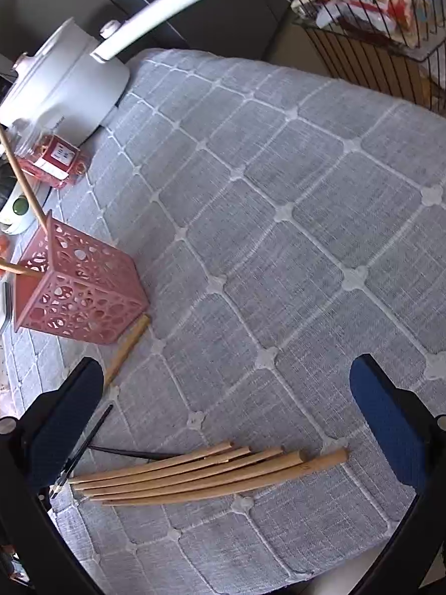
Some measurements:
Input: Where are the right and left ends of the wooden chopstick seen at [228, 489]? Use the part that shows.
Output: [347, 453] and [105, 503]
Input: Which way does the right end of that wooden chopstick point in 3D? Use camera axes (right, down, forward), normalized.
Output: (0.76, -0.51, -0.42)
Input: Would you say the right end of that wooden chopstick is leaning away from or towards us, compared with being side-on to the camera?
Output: Towards us.
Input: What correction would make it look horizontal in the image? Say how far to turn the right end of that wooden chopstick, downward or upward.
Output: Turn it downward by 12 degrees.
